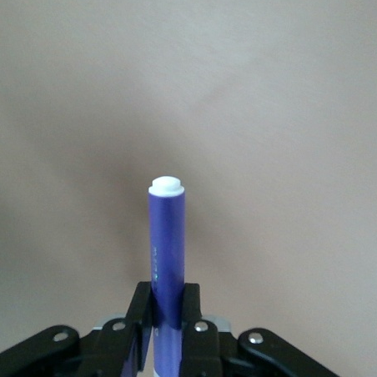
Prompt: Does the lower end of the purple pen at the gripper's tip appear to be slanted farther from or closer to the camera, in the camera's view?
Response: Farther

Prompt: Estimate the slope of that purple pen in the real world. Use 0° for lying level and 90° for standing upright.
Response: 1 degree

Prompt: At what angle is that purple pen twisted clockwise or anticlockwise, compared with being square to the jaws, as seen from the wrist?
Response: 2 degrees clockwise

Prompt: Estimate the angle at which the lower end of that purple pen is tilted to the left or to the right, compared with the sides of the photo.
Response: 0 degrees

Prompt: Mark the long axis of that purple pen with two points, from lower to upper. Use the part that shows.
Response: [167, 376] and [166, 176]

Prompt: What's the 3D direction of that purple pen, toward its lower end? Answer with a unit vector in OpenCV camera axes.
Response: x=-0.01, y=0.97, z=0.24

